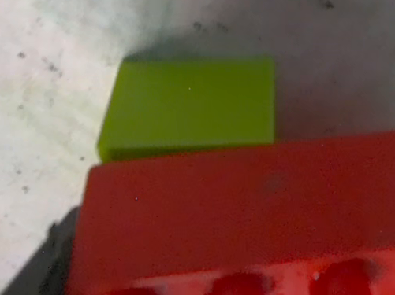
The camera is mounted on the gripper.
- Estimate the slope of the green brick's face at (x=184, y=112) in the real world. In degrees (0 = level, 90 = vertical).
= 86°
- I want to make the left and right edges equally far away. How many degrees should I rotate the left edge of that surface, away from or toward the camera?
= turn it 6° toward the camera
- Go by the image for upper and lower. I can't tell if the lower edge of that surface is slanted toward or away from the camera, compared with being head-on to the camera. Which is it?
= toward the camera
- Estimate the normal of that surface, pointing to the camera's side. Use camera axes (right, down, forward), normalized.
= (-0.06, -0.62, -0.78)
